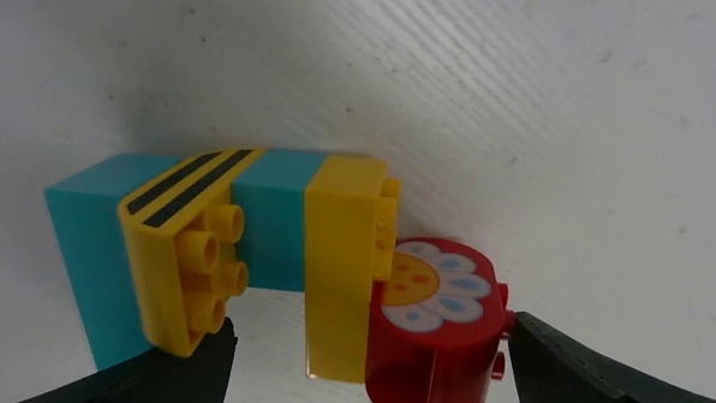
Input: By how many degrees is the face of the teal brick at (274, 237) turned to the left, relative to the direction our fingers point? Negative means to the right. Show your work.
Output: Normal (right, down, forward): (-0.06, 0.34, -0.94)
Fingers: (0.04, -0.68, 0.73)
Result: 0
